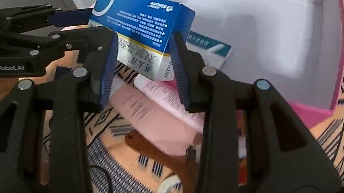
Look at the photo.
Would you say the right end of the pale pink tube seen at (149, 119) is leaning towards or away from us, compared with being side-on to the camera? Towards
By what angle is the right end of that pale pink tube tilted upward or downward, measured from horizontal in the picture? 38° down
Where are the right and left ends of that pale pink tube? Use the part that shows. (194, 150) and (108, 82)
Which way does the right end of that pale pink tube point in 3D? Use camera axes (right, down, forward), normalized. (0.77, 0.57, -0.28)
